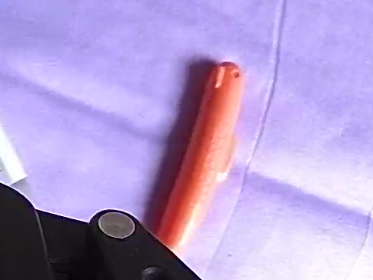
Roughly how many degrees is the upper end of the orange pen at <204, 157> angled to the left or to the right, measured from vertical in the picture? 20° to the right
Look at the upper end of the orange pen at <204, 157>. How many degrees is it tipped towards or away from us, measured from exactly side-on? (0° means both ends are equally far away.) 7° away from us
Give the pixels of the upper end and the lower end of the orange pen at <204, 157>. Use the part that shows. <233, 62> and <166, 249>
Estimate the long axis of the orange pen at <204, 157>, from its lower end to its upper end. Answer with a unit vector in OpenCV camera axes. (0.31, -0.94, 0.13)
